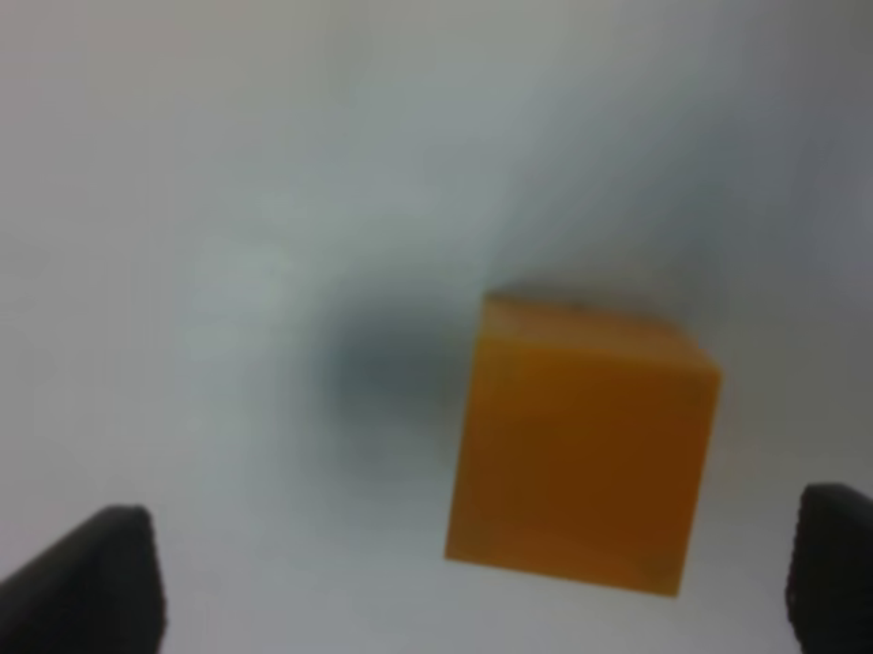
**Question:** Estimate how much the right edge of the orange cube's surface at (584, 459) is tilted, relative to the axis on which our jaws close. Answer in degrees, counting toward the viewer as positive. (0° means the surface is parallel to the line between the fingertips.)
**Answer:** 5

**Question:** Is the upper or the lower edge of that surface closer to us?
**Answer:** Upper.

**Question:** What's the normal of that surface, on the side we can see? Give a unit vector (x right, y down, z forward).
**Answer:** (-0.06, 0.14, -0.99)

